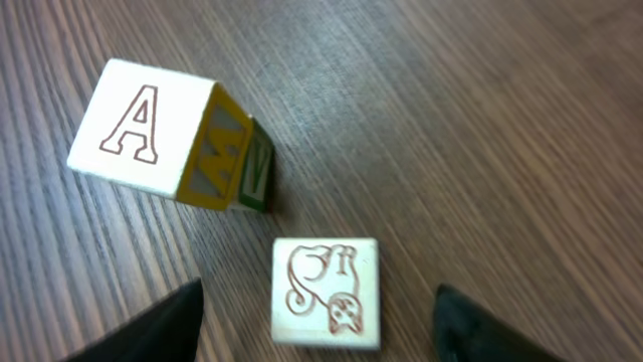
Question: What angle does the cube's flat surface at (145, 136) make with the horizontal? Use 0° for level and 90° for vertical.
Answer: 1 degree

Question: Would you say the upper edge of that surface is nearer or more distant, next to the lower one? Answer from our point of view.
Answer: more distant

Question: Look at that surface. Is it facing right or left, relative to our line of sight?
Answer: left

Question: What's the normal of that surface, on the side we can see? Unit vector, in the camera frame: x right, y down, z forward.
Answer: x=-0.09, y=-0.19, z=-0.98

